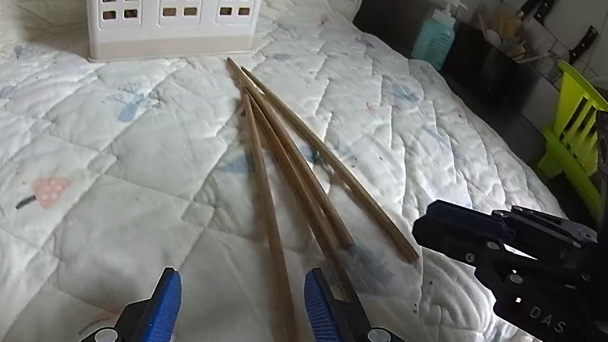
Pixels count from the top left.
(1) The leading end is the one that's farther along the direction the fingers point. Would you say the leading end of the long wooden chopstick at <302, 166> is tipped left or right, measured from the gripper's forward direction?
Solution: Left
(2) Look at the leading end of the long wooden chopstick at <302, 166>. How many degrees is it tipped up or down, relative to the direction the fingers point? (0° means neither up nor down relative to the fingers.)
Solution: 37 degrees up
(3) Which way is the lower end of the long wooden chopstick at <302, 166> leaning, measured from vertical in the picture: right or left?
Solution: Right
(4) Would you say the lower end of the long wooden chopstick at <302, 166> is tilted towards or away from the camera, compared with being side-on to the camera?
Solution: Towards the camera
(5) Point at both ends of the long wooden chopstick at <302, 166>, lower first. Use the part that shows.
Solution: <349, 247> and <251, 87>
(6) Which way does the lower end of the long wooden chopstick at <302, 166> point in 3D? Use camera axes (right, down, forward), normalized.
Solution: [0.43, 0.70, -0.57]
